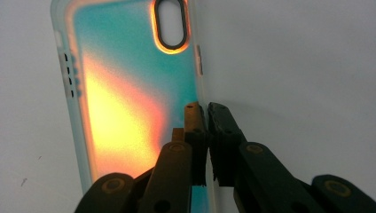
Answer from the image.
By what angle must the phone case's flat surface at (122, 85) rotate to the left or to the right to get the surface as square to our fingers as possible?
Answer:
turn it to the right by 1 degree
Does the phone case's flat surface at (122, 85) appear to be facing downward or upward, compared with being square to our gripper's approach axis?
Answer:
upward
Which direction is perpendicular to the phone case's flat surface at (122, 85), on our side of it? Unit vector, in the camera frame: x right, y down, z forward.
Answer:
x=-0.01, y=0.12, z=-0.99
